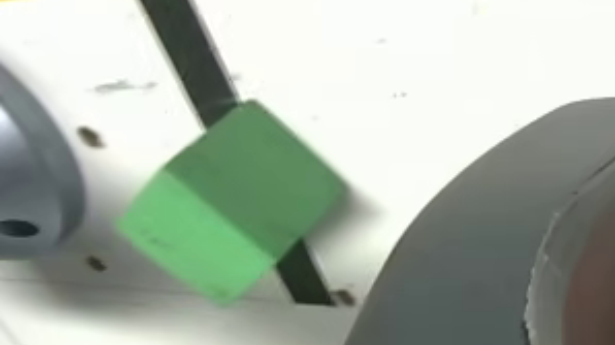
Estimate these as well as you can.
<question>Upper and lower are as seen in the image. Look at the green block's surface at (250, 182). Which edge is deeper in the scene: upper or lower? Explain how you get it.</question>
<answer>Normal (right, down, forward): [0.46, -0.46, -0.76]
Result: upper</answer>
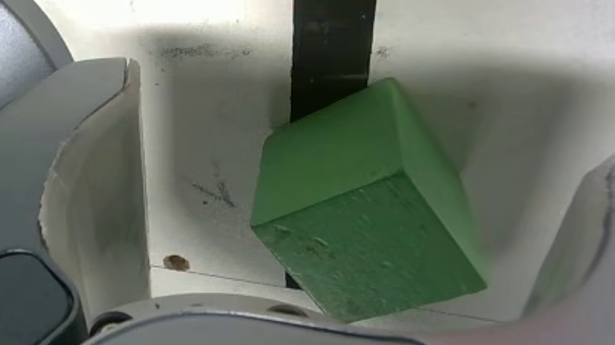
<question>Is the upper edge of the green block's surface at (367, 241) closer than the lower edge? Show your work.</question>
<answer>Normal (right, down, forward): [-0.05, 0.61, -0.79]
Result: yes</answer>
